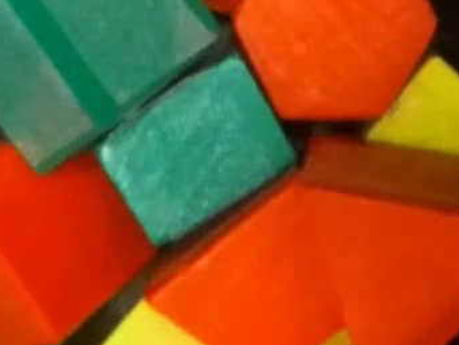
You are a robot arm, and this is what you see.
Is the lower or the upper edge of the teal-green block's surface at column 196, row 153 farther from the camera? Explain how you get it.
Normal (right, down, forward): (0.00, 0.23, -0.97)
Result: Lower.
